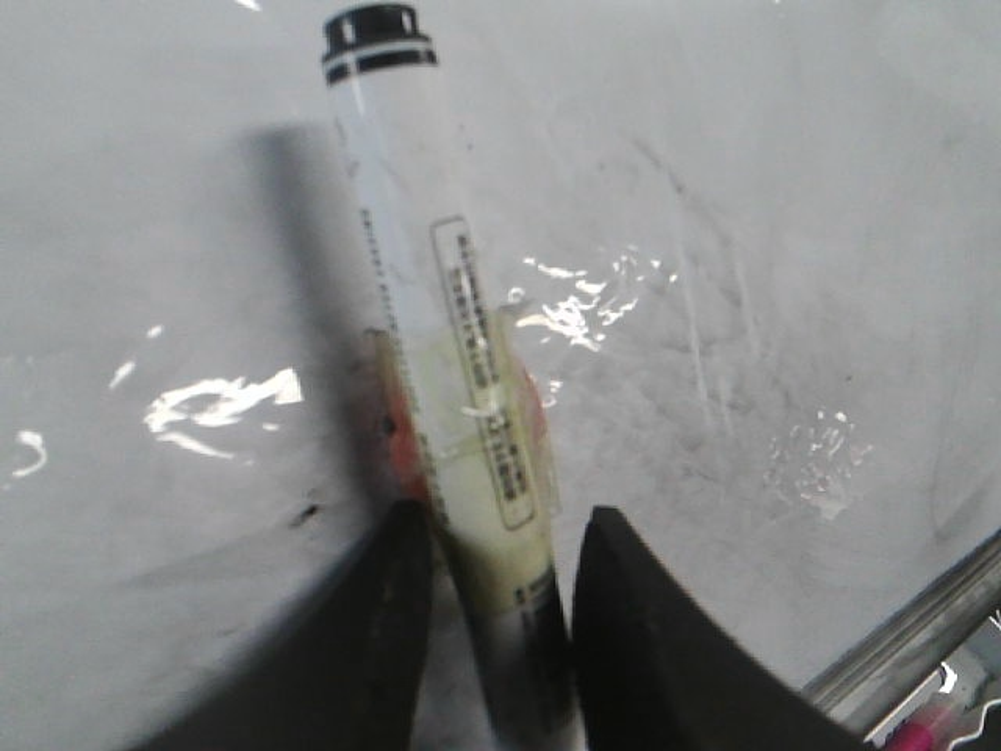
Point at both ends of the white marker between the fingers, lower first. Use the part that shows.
(555, 748) and (354, 8)

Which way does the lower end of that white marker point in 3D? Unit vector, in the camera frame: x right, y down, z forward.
x=0.24, y=0.94, z=0.25

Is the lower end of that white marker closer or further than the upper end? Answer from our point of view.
further

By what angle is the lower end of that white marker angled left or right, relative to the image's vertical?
15 degrees right

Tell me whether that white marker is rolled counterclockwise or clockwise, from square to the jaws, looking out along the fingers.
counterclockwise

